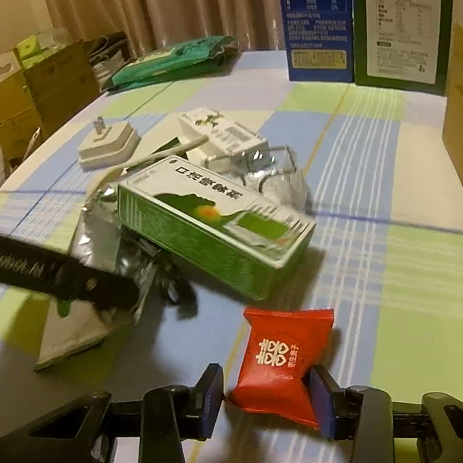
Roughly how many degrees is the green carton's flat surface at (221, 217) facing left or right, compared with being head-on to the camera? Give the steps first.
Normal (right, down, forward): (0.13, -0.71, -0.69)
Result: 10 degrees right.

